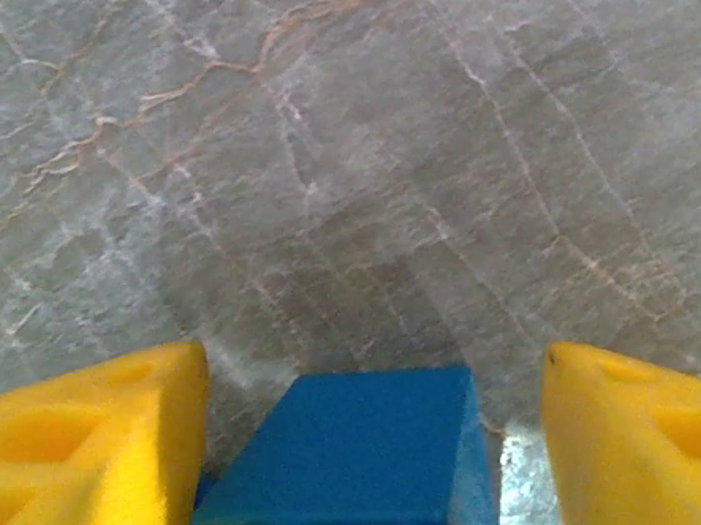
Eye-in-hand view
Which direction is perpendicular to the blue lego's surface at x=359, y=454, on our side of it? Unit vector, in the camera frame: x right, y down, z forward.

x=-0.16, y=-0.96, z=-0.21

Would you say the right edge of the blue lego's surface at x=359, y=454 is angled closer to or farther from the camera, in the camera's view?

closer to the camera

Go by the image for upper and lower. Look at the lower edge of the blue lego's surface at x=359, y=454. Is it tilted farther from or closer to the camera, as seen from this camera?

closer to the camera

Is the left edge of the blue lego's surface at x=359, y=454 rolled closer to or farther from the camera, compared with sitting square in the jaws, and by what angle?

9° farther from the camera

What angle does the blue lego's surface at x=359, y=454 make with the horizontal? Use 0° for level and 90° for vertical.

90°

